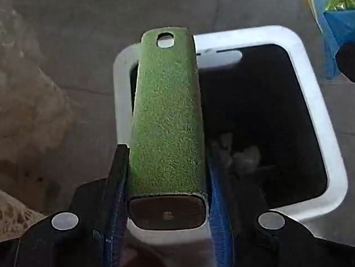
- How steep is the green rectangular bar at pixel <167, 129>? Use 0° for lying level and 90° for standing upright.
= 17 deg
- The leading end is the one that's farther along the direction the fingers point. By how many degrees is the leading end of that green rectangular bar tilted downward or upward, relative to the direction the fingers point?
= 28 deg up
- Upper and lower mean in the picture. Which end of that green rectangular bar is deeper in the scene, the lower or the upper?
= upper
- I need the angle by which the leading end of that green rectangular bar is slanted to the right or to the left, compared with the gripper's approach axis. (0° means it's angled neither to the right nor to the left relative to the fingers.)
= 0 deg
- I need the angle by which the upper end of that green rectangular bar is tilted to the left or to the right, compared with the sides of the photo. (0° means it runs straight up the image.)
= 1 deg left
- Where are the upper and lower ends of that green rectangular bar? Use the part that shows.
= <165, 27> and <169, 230>
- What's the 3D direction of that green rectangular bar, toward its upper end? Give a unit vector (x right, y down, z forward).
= x=-0.04, y=-0.80, z=0.61
